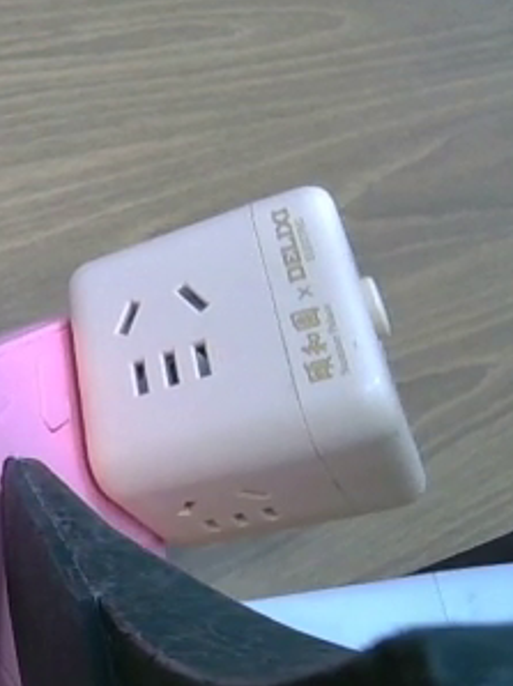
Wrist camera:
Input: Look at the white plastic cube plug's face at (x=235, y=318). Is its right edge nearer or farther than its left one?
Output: nearer
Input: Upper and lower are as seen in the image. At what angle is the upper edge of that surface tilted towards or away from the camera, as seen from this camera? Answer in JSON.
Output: {"direction": "away", "degrees": 26}
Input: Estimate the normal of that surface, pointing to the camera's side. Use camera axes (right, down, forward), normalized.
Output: x=-0.18, y=-0.41, z=-0.90
